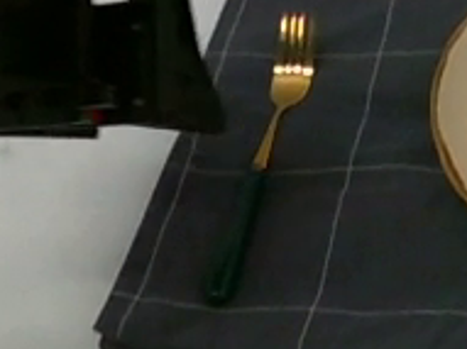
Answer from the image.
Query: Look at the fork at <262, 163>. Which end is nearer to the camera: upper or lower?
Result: lower
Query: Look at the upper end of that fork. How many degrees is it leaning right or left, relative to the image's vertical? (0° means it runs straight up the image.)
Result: right by 18°
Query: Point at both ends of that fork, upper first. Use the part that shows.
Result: <310, 16> and <216, 305>
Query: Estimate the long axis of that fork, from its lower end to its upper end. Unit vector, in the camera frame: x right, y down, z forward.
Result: [0.27, -0.79, 0.56]
